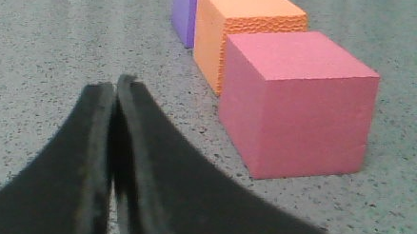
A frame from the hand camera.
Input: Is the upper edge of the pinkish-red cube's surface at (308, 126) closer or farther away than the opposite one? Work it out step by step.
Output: Normal (right, down, forward): (0.25, 0.52, -0.82)
Result: Closer
